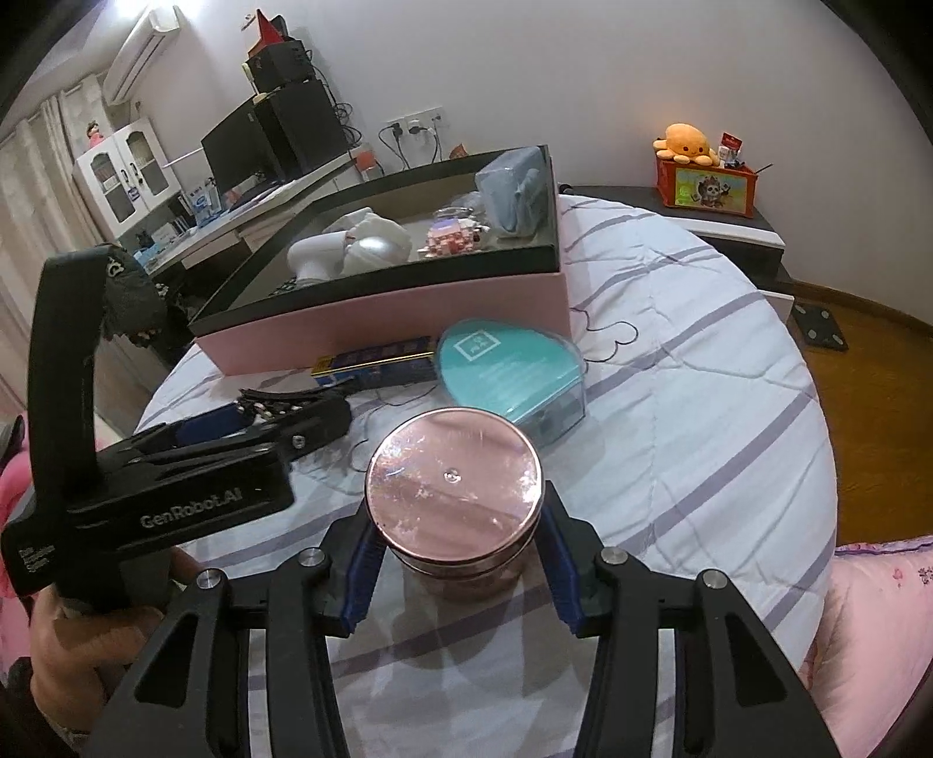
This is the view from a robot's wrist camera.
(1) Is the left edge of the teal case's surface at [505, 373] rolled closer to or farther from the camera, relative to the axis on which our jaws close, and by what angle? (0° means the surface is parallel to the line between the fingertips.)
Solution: farther by 14°
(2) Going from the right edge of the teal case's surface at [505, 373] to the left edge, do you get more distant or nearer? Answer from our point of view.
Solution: more distant
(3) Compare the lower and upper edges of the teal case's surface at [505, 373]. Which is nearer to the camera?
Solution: lower
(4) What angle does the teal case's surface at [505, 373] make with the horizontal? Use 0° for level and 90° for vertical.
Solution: 1°
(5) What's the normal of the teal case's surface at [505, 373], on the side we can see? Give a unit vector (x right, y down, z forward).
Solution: [-0.23, -0.67, -0.70]
